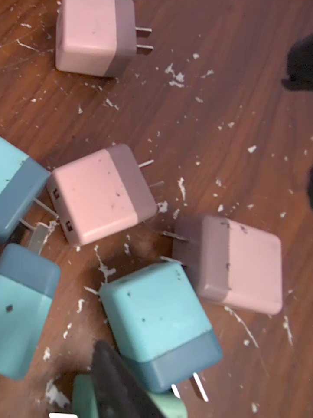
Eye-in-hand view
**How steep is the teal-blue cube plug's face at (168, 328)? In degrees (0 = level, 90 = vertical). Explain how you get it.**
Normal (right, down, forward): [0.51, -0.23, -0.83]
Up: [0.53, -0.20, -0.83]
Result: 3°

